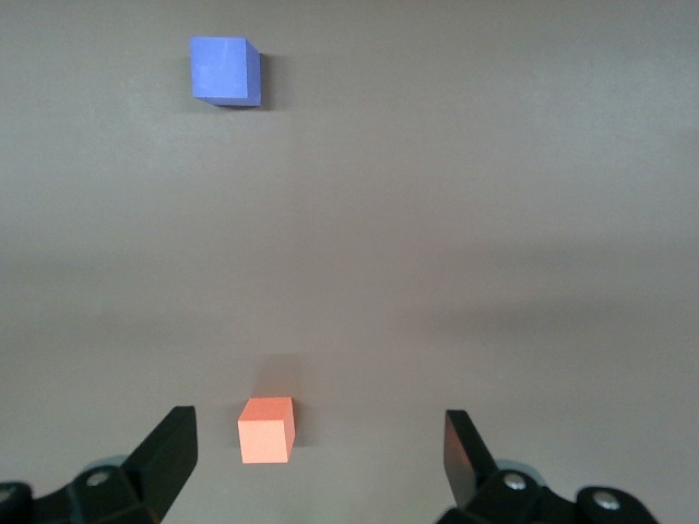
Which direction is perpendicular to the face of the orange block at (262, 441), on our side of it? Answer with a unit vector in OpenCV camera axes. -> x=-0.03, y=0.20, z=-0.98
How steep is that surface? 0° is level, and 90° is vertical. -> 1°
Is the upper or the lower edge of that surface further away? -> lower
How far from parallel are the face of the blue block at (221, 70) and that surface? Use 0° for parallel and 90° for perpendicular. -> 3°
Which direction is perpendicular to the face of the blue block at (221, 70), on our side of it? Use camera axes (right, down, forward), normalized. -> x=-0.02, y=0.25, z=-0.97
